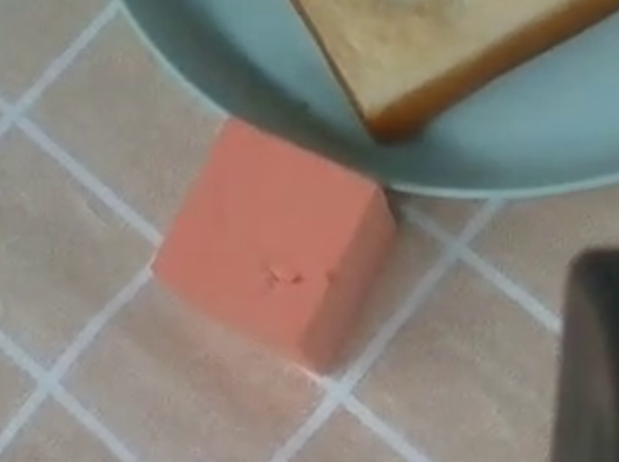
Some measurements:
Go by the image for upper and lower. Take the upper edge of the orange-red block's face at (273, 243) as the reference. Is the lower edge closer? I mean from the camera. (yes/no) Yes
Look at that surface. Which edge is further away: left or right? The left edge
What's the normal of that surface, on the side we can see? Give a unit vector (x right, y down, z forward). x=-0.16, y=-0.23, z=-0.96
